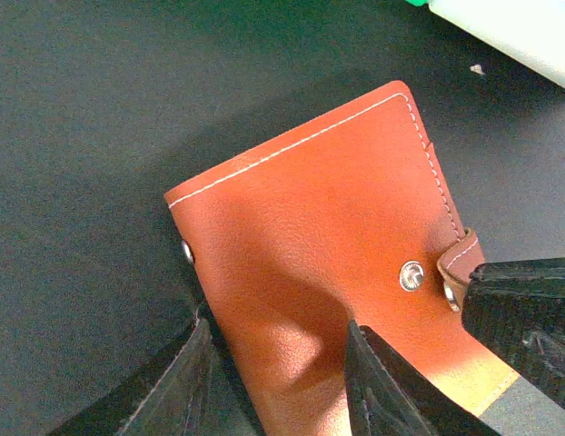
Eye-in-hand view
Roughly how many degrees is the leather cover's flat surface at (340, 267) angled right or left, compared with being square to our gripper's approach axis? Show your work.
Normal (right, down, forward): [0.30, -0.01, -0.96]
Fingers: [0.00, -0.42, 0.91]
Result: Right by 19 degrees

